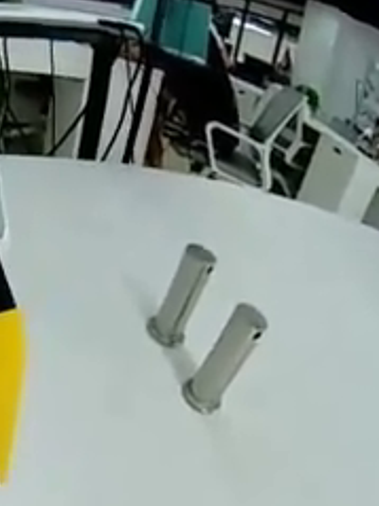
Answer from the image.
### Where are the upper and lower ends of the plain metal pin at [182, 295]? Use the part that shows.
[203, 247] and [159, 343]

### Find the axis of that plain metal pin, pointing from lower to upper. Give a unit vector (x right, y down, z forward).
(0.39, -0.83, -0.41)

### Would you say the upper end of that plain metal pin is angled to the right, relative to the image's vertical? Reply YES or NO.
YES

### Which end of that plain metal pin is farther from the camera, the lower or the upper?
The lower end.

